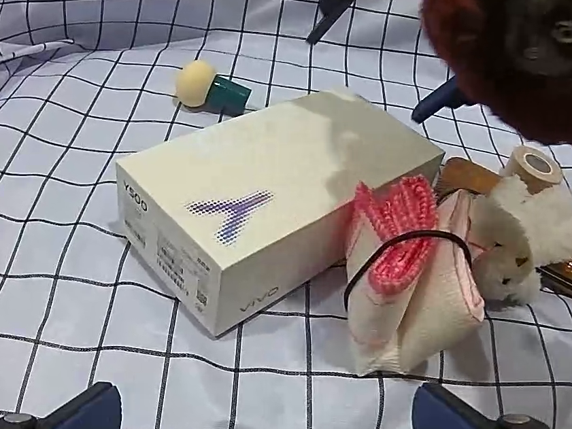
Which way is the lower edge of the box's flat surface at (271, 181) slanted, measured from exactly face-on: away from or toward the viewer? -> toward
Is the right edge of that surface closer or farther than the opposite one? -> farther
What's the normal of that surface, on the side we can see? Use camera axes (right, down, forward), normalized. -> [0.18, -0.73, -0.66]
